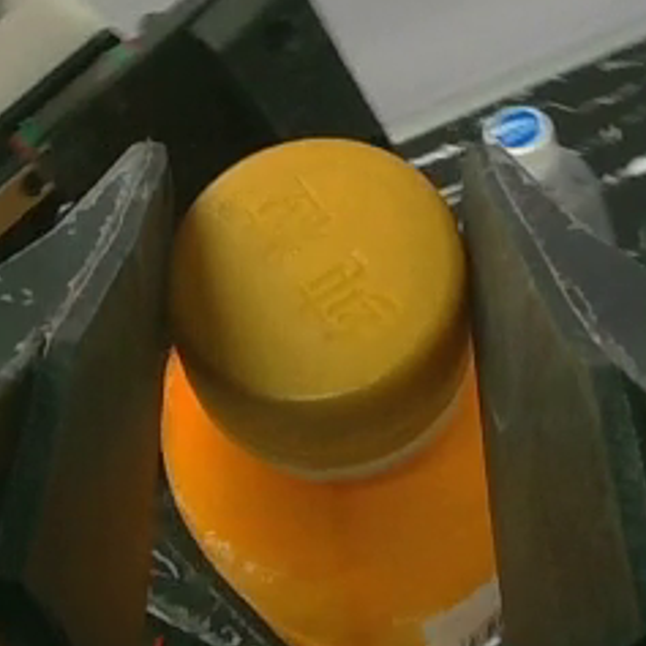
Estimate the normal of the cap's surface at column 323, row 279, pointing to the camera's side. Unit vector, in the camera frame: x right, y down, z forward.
x=-0.11, y=-0.36, z=-0.93
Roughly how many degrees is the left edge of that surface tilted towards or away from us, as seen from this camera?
7 degrees away
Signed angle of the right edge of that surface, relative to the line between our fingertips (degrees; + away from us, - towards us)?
-5
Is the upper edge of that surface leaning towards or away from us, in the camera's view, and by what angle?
24 degrees away
